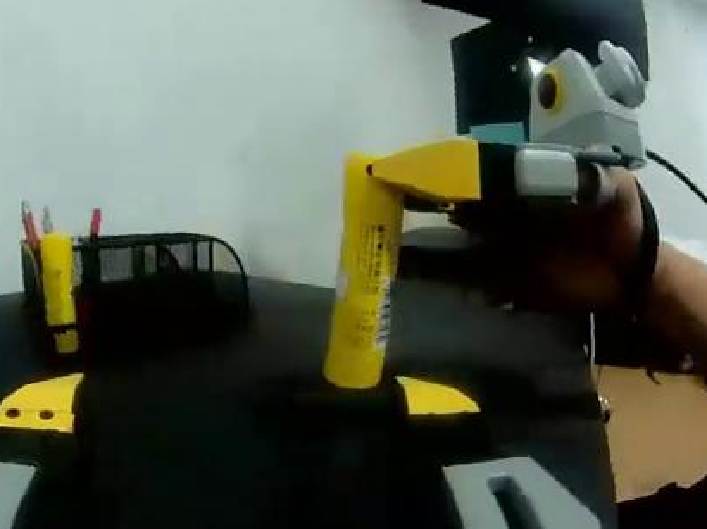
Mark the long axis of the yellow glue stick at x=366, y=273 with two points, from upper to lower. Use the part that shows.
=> x=370, y=156 and x=352, y=389
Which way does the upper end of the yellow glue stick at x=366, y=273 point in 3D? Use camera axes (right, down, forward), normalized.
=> x=0.06, y=-0.99, z=-0.15
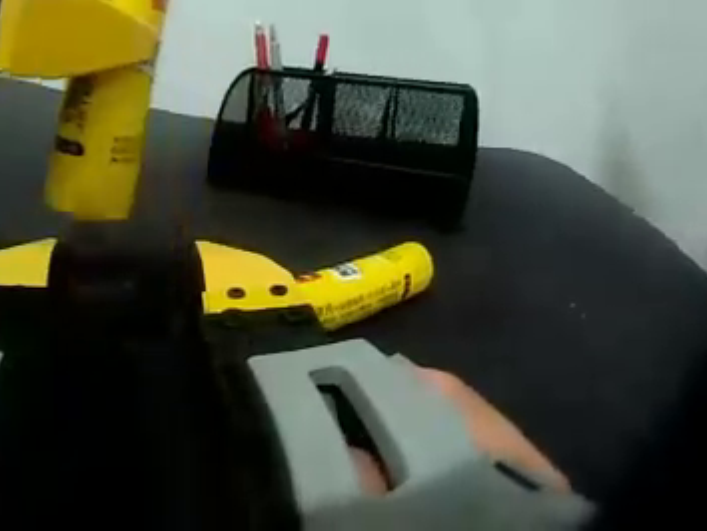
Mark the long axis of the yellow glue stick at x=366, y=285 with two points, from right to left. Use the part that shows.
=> x=432, y=262 and x=299, y=304
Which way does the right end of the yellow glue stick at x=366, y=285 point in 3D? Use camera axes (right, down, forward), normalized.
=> x=0.70, y=-0.15, z=0.70
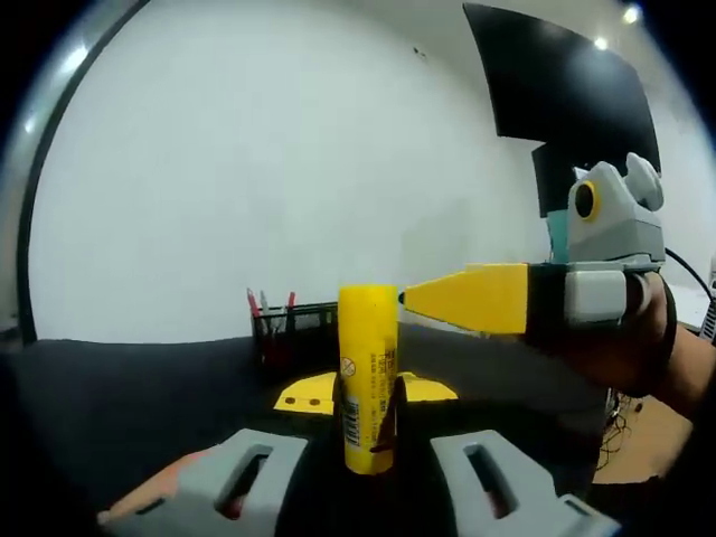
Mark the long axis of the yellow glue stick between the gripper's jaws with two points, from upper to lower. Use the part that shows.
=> x=371, y=285 and x=366, y=474
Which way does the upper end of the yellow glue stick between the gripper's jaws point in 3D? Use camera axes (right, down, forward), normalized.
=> x=0.02, y=-0.99, z=0.10
